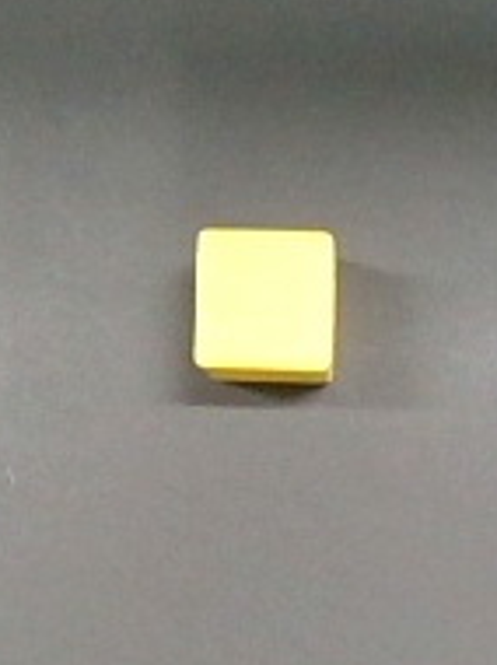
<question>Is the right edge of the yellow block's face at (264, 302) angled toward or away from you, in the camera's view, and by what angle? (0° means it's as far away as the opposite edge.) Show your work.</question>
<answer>Normal (right, down, forward): [0.01, -0.15, -0.99]
Result: 1° away</answer>
